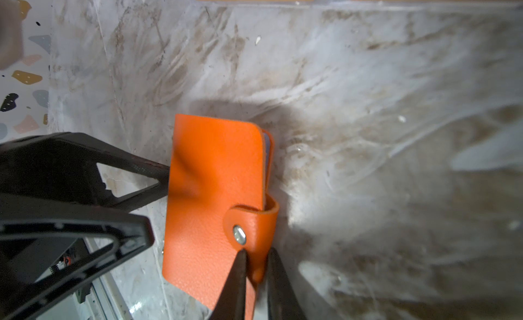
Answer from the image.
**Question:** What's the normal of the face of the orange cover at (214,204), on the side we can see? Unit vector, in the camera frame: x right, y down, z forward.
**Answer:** (-0.49, 0.09, -0.87)

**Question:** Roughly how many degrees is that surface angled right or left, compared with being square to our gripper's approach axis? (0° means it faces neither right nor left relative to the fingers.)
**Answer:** Left by 33 degrees.

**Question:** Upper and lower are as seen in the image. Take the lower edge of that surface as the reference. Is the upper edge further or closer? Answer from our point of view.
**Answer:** Closer.

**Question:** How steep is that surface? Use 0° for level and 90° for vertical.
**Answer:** 3 degrees.

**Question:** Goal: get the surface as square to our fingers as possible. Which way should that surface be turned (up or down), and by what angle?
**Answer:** Turn it down by 23 degrees.

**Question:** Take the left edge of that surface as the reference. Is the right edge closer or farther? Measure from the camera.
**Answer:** Closer.

